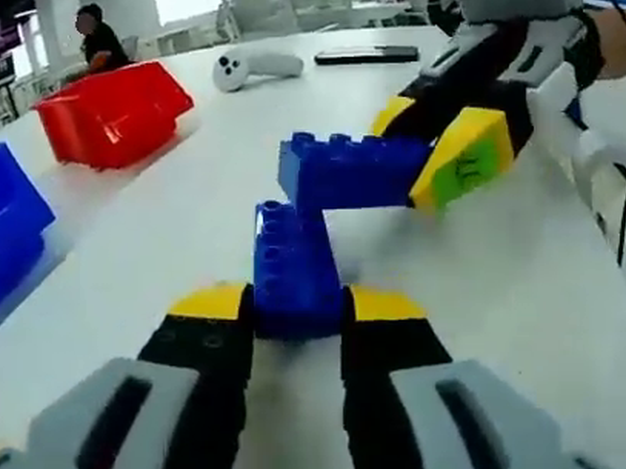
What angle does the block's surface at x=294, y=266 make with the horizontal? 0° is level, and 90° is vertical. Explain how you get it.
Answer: Normal (right, down, forward): x=0.02, y=-0.75, z=-0.66
Up: x=-0.11, y=-0.73, z=-0.67
Result: 8 degrees
